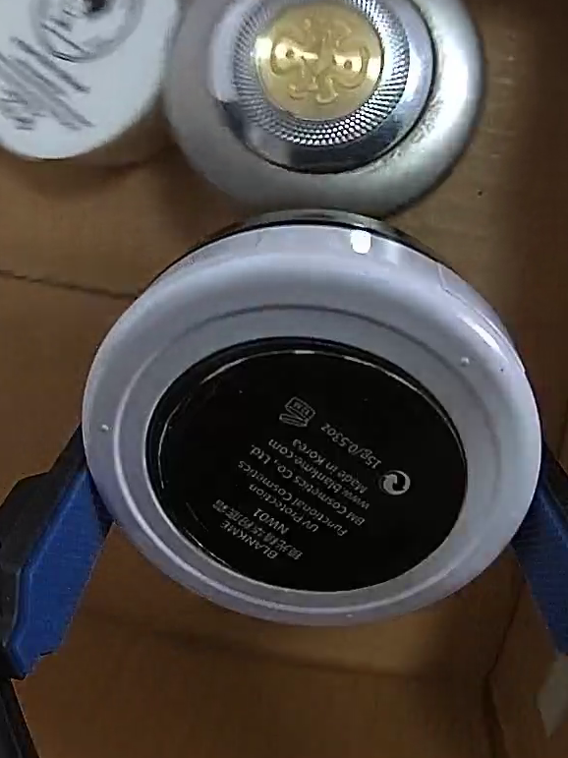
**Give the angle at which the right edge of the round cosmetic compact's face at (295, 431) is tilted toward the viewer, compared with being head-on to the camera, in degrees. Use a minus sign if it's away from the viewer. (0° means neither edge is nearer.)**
8

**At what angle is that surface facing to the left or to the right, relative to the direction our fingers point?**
left by 6°

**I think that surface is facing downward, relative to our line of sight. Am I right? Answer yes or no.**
yes

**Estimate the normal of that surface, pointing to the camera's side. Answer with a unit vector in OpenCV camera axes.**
[-0.13, 0.41, -0.90]

